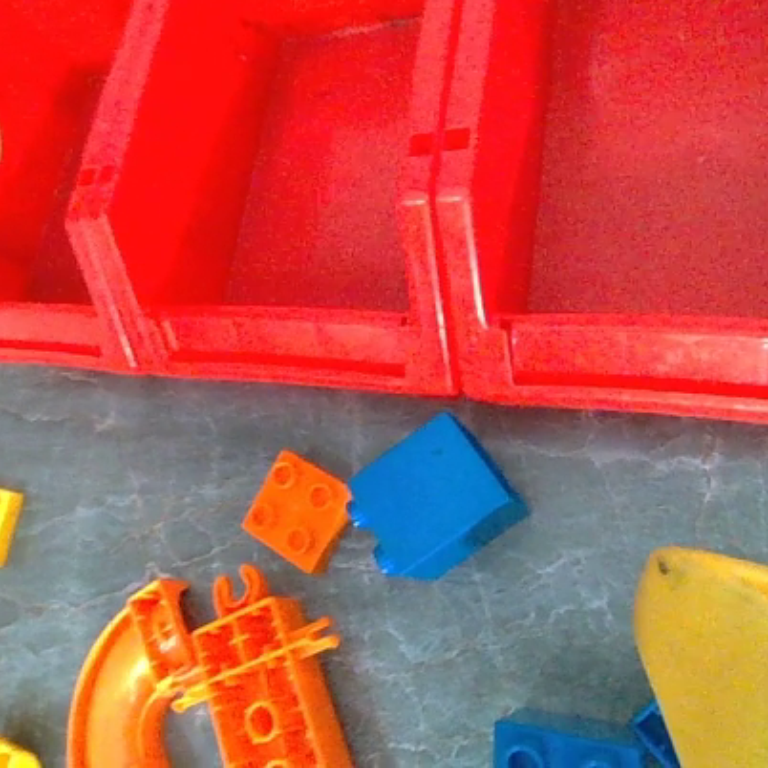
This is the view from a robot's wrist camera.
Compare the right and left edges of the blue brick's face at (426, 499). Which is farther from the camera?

left

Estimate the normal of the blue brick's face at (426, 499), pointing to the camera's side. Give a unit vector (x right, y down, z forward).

(-0.34, -0.25, -0.90)

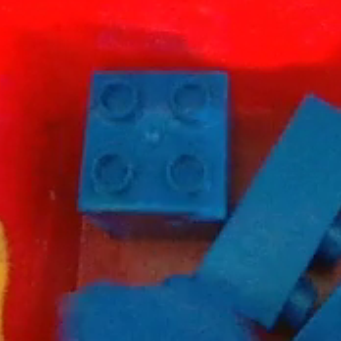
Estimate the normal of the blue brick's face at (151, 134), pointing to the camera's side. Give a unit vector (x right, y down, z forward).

(-0.06, -0.17, -0.98)

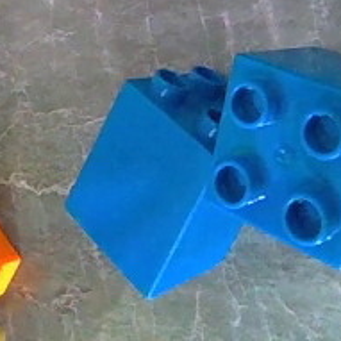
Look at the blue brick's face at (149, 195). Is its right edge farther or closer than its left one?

closer

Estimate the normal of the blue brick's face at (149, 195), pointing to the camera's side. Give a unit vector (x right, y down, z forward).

(-0.58, 0.15, -0.80)

